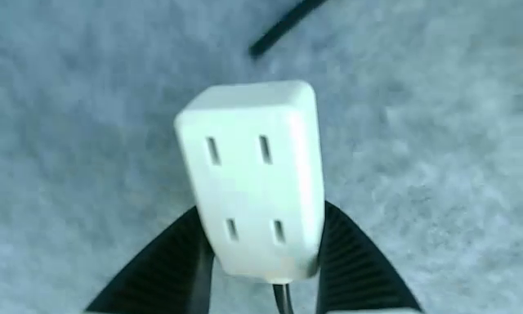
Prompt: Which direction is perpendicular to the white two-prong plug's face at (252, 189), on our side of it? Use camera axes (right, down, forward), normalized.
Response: x=-0.16, y=0.54, z=-0.83

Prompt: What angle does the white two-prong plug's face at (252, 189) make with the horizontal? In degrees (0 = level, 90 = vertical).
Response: 8 degrees

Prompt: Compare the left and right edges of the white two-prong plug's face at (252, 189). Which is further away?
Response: Left

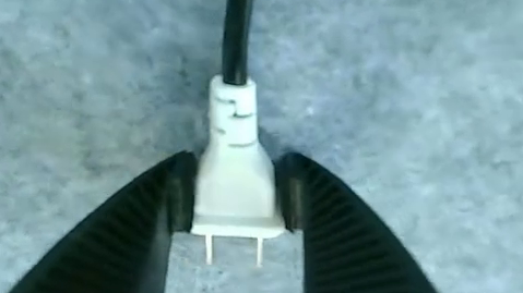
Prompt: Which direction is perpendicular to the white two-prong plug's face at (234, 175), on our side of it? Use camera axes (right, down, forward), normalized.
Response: x=-0.04, y=0.54, z=-0.84

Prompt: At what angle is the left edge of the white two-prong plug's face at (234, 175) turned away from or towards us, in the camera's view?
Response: 6 degrees away

